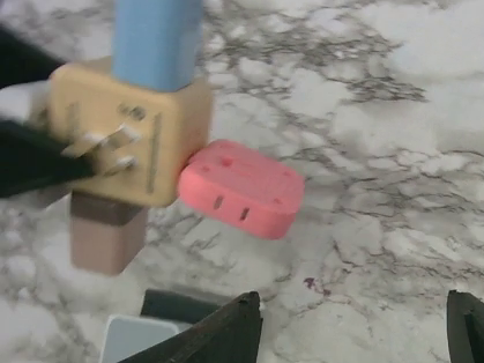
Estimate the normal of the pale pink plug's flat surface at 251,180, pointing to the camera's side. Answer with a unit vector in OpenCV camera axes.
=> [0.25, -0.81, -0.53]
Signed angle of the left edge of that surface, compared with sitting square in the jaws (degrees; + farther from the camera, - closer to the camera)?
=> -25
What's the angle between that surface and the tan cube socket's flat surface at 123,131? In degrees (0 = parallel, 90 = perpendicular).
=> 78°
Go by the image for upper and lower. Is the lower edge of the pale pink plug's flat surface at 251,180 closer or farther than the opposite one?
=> closer
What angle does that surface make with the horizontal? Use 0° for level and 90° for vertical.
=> 58°
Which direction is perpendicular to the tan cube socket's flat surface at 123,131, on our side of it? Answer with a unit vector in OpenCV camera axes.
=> [-0.20, 0.30, -0.93]
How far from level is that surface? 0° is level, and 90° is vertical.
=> 40°
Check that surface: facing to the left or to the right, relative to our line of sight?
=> left
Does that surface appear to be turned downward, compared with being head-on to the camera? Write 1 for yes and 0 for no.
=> 1
